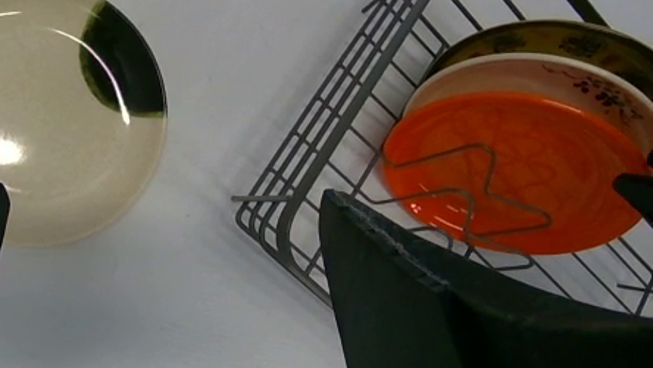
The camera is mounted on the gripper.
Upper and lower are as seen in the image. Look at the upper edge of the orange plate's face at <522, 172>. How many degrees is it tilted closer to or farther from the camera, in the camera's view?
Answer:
42° closer.
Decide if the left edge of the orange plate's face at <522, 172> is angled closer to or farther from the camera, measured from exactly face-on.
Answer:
Farther.
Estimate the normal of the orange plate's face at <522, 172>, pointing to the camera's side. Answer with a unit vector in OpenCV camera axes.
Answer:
x=-0.32, y=0.68, z=-0.66
